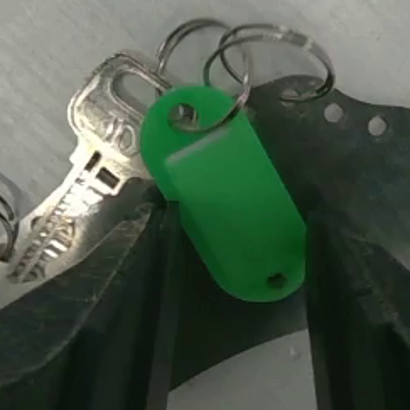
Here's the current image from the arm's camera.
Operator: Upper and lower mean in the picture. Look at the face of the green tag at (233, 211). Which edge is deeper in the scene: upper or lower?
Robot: lower
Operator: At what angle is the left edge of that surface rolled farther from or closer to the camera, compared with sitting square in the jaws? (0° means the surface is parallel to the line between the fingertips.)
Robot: closer by 4 deg
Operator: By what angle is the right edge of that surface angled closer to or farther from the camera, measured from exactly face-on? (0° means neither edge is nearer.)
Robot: farther by 2 deg
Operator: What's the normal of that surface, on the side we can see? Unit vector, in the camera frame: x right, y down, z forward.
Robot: [0.00, 0.19, -0.98]
